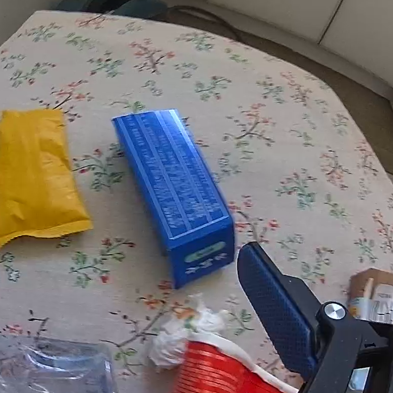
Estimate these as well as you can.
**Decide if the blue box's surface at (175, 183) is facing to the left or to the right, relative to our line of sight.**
to the right

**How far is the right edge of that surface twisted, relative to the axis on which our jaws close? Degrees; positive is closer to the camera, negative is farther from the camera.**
-3

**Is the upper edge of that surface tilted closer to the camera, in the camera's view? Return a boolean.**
false

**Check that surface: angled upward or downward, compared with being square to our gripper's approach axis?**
upward

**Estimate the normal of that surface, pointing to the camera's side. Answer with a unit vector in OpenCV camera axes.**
x=0.31, y=-0.36, z=-0.88

